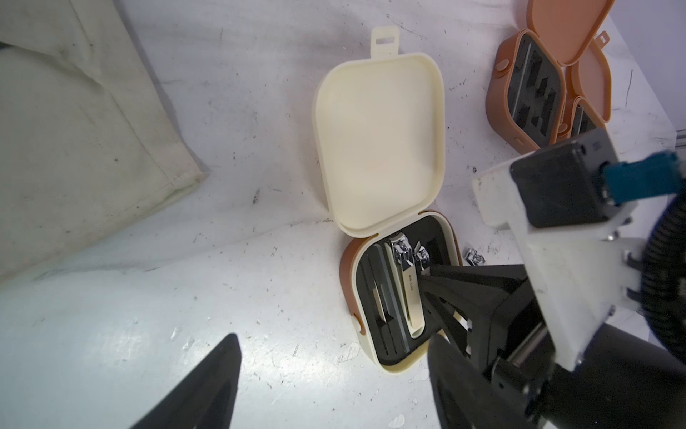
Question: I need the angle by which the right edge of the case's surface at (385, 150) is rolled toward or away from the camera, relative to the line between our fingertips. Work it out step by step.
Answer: Normal (right, down, forward): [0.47, 0.21, -0.86]
Line between the fingertips: [1.00, 0.00, 0.02]
Result: away from the camera by 27 deg

